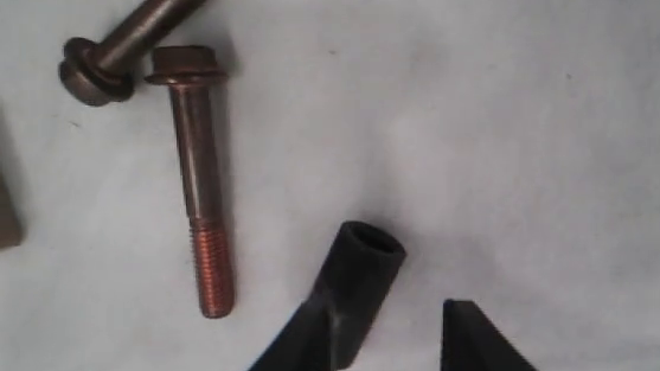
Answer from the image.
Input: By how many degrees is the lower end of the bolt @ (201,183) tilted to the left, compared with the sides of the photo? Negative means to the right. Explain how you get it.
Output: Ends: lower (219,317); upper (183,46)
Result: -8
